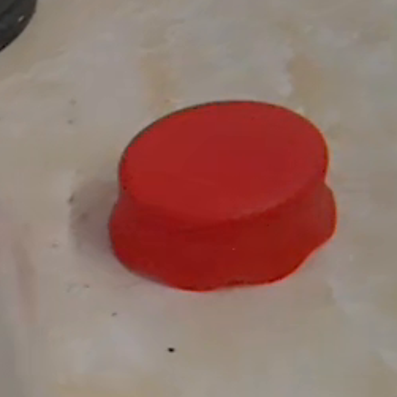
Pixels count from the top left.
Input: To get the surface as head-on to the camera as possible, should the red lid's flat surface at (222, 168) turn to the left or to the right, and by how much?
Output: Turn it 1 degree left
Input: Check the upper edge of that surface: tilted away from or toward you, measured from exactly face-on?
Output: Away
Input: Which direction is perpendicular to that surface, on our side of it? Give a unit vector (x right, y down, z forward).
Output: (0.00, -0.74, -0.67)
